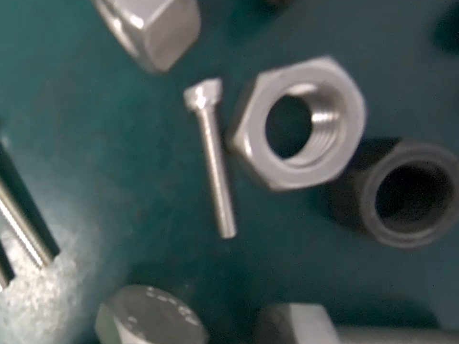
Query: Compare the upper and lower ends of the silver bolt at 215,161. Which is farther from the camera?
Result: lower
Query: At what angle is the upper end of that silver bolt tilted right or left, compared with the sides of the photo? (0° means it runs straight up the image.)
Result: 11 degrees left
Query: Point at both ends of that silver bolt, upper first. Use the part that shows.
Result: 200,81 and 229,238
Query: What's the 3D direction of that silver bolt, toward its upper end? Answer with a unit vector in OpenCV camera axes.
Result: [-0.20, -0.96, -0.18]
